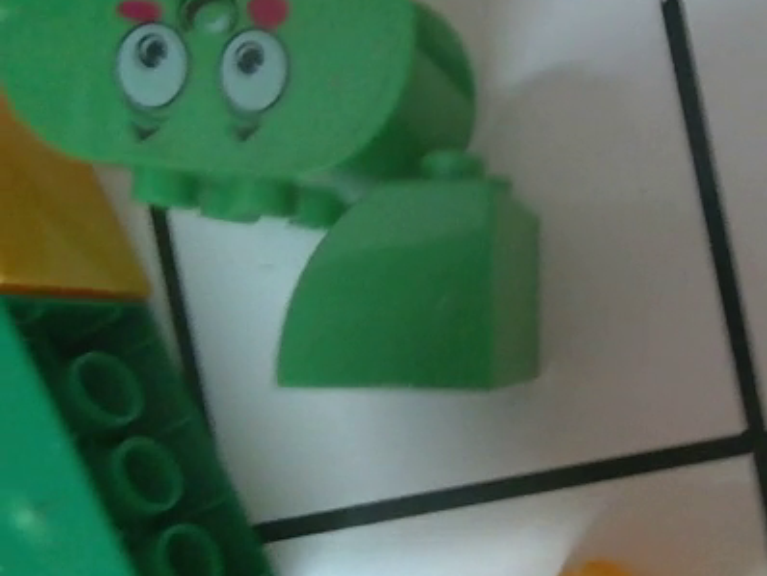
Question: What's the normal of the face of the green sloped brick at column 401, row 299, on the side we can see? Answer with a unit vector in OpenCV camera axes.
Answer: [-0.34, -0.05, -0.94]

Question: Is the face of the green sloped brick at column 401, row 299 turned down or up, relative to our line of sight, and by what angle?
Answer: 2 degrees up

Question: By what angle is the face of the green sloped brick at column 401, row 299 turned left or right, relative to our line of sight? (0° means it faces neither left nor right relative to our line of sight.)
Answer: 19 degrees left

